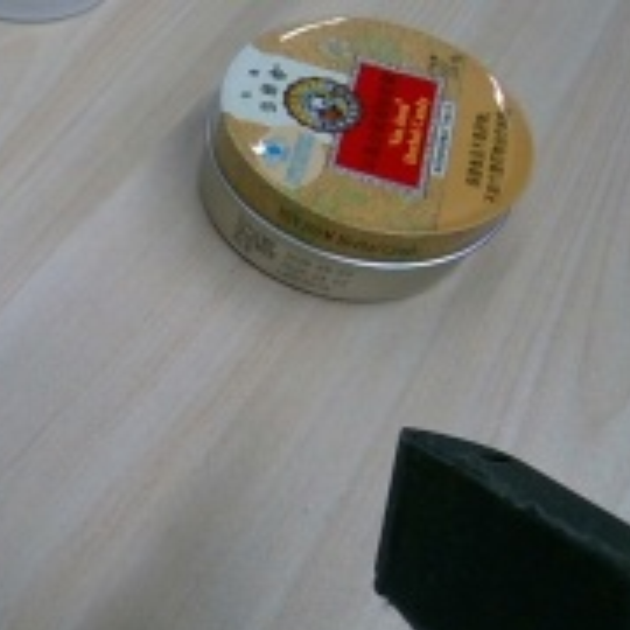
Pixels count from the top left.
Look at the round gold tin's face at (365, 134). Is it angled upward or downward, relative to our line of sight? Up.
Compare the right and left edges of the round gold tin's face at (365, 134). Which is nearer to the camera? Left.
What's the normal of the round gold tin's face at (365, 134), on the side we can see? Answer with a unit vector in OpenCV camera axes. x=0.33, y=-0.56, z=-0.76
